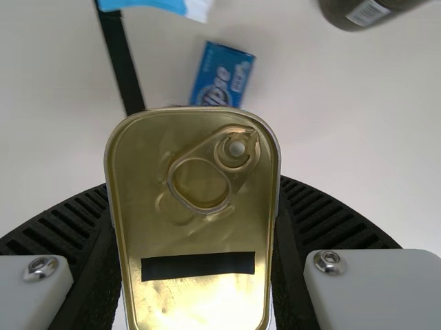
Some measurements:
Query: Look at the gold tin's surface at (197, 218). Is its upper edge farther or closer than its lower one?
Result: closer
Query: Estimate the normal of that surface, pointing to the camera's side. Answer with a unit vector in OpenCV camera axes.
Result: (0.07, 0.20, -0.98)
